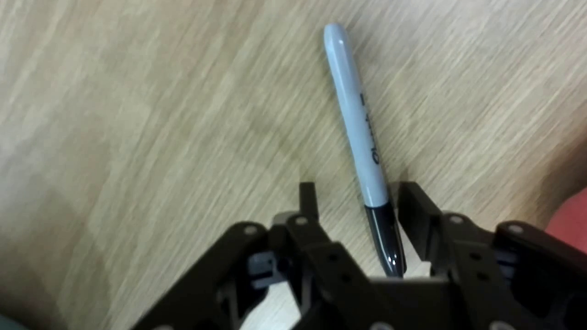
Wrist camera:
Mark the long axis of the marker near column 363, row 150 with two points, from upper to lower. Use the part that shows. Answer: column 332, row 23 and column 394, row 278
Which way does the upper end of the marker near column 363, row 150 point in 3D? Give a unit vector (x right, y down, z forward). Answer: (-0.28, -0.92, -0.28)
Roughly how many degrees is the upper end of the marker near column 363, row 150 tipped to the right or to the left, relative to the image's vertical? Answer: 14 degrees to the left.
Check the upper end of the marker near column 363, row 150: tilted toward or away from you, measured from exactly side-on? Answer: Toward me.
